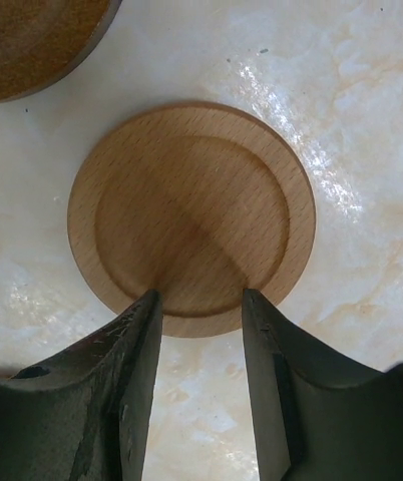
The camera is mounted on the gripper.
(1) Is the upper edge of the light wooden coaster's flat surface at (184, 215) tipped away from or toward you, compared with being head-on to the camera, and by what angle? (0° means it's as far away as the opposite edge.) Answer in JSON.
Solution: {"direction": "toward", "degrees": 18}
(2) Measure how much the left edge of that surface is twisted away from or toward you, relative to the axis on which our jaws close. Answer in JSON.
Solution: {"direction": "toward", "degrees": 2}
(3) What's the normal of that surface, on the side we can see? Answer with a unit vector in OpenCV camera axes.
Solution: x=0.01, y=0.37, z=-0.93
